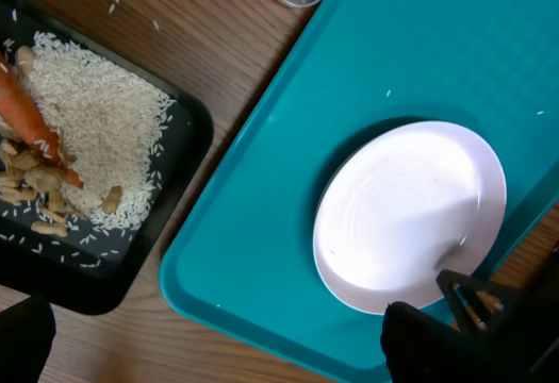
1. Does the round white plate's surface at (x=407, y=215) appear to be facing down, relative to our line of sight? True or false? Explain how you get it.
Normal (right, down, forward): x=0.31, y=0.32, z=-0.90
Result: True
